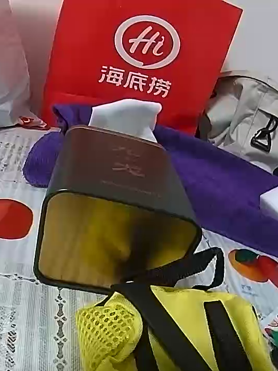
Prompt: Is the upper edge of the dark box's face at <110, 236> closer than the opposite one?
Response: yes

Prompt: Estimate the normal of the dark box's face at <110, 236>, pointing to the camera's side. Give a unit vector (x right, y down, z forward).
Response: [0.08, 0.42, -0.90]

